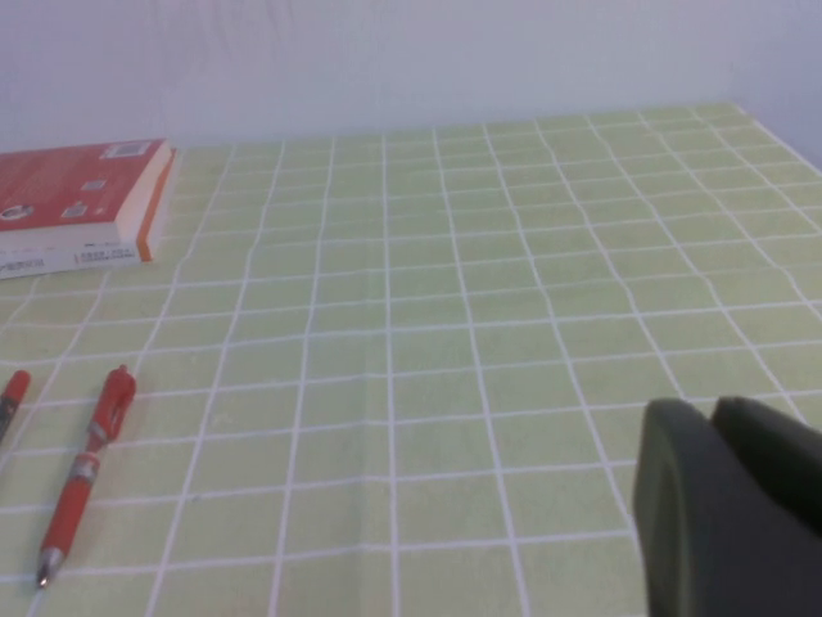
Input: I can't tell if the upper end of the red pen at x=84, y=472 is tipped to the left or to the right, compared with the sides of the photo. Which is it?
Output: right
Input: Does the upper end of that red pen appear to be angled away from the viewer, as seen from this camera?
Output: yep
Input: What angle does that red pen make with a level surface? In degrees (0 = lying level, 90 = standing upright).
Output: 0 degrees
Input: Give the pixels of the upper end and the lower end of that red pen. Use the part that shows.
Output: x=127, y=367 and x=38, y=587
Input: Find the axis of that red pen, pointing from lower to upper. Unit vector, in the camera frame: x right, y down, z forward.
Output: x=-0.06, y=-0.53, z=0.84
